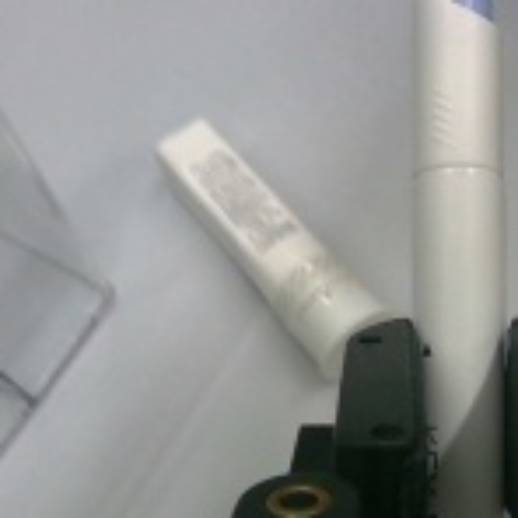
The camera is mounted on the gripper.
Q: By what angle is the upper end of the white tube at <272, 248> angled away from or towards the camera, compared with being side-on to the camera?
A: Away by 33°
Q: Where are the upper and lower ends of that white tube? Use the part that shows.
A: <172, 132> and <363, 354>
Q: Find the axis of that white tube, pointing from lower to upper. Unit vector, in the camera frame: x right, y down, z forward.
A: (-0.55, -0.65, 0.52)
